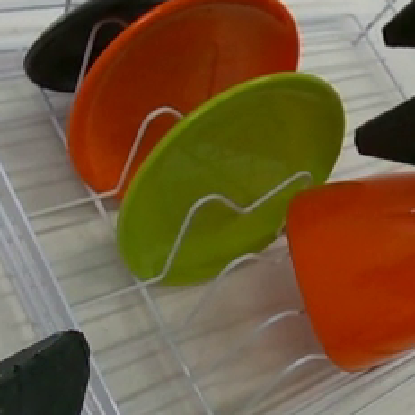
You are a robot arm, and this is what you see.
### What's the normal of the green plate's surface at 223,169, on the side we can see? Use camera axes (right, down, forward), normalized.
(0.56, 0.63, -0.54)

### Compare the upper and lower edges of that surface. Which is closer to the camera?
The upper edge

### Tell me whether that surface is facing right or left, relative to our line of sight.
Right

